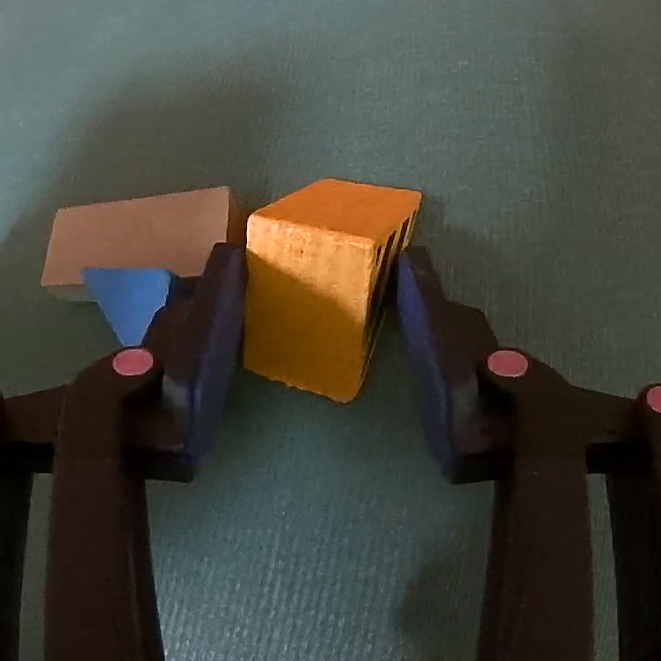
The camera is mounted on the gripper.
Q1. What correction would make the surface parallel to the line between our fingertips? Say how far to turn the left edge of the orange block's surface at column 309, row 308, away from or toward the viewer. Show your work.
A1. Normal (right, down, forward): x=-0.33, y=0.42, z=-0.85
Line between the fingertips: x=1.00, y=0.00, z=0.03
Result: turn it toward the viewer by 21 degrees

